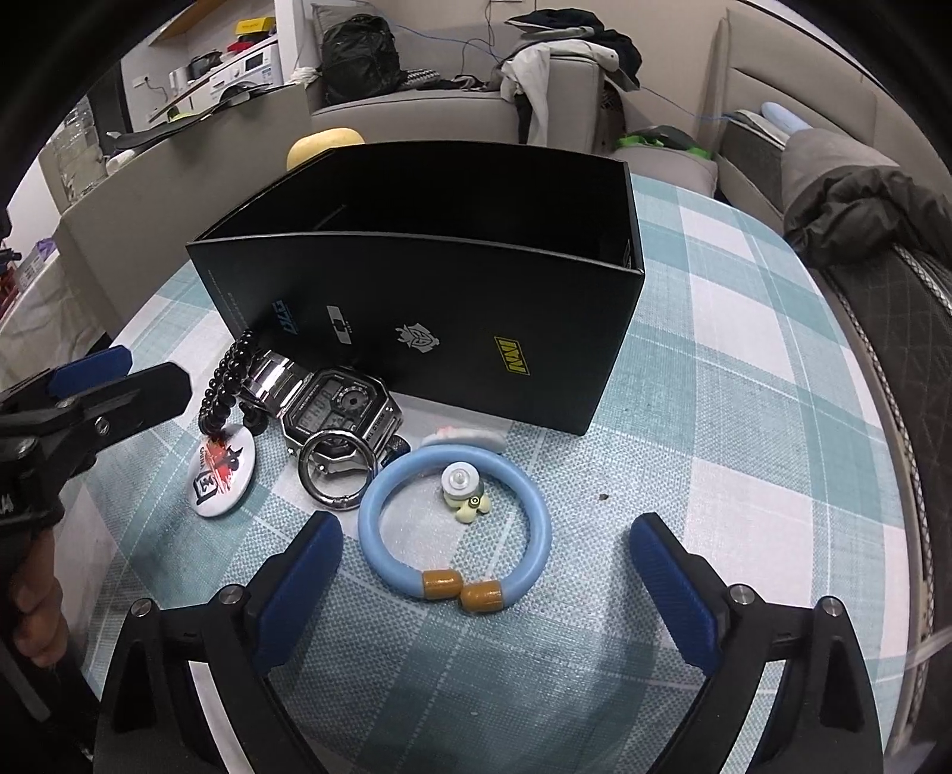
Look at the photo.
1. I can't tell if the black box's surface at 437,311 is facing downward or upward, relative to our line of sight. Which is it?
Downward.
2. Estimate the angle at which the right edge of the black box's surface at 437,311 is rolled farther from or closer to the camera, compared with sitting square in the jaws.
16° closer to the camera.
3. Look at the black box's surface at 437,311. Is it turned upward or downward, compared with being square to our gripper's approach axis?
Downward.
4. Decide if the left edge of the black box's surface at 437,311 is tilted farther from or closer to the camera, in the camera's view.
Farther from the camera.
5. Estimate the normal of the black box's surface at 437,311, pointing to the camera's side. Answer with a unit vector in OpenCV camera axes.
[-0.29, 0.74, -0.61]
